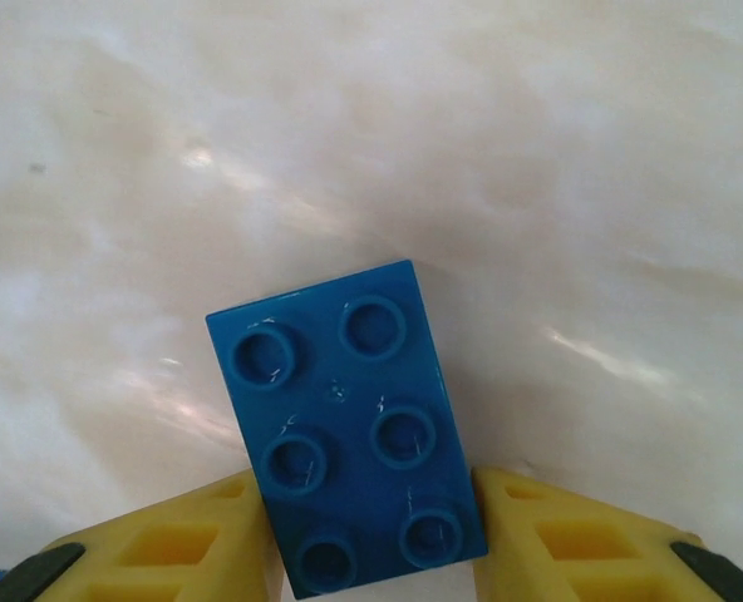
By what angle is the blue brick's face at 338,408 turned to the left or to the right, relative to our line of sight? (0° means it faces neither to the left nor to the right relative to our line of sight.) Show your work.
Normal (right, down, forward): (-0.02, 0.09, -1.00)
Result: To the left by 5°.
